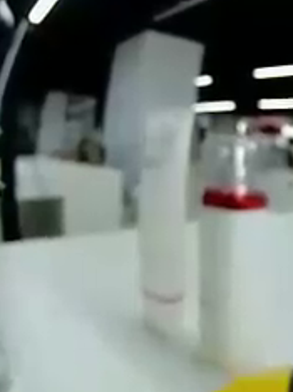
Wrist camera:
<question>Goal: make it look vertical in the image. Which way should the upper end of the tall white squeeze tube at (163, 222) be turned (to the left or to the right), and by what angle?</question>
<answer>Turn it left by 1°.</answer>
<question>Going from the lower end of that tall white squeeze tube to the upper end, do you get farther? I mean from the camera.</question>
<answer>No.</answer>
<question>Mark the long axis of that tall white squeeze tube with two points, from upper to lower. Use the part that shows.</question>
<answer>(171, 106) and (167, 337)</answer>
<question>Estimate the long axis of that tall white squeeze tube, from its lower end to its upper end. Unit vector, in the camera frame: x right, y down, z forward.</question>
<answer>[0.03, -0.99, -0.11]</answer>
